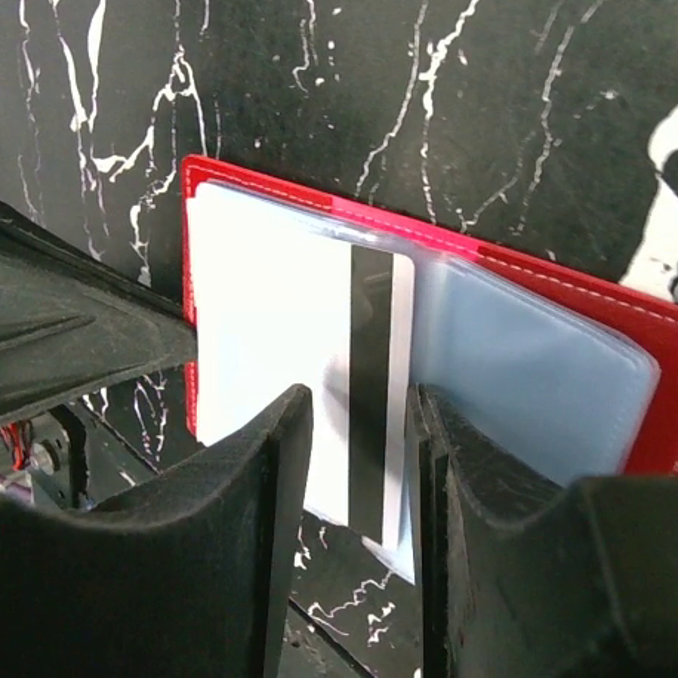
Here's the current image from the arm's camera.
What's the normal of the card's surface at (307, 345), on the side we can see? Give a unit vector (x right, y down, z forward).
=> (-0.64, 0.30, -0.71)
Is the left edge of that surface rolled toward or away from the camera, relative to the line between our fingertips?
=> away from the camera
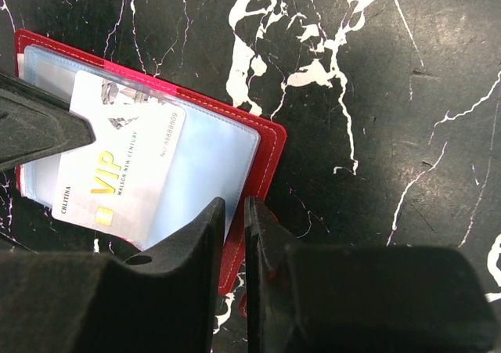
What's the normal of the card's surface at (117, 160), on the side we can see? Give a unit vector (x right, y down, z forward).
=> (-0.20, 0.36, -0.91)
